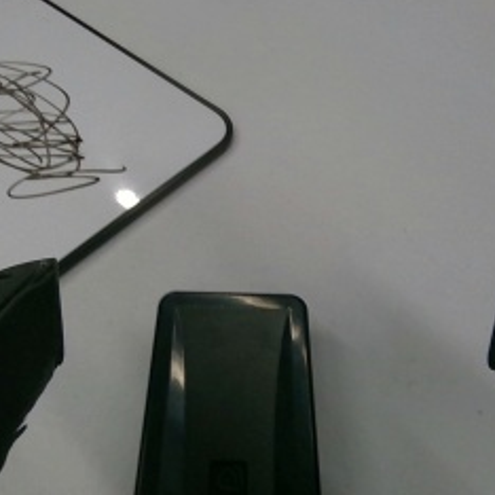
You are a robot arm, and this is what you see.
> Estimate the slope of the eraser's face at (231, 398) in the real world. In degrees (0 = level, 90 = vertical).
3 degrees.
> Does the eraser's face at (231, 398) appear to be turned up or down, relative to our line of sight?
Up.
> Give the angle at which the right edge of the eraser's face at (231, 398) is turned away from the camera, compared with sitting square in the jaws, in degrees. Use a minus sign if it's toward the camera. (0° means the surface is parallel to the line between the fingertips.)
-2
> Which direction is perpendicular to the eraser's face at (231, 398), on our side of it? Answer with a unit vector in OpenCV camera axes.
x=0.02, y=-0.54, z=-0.84
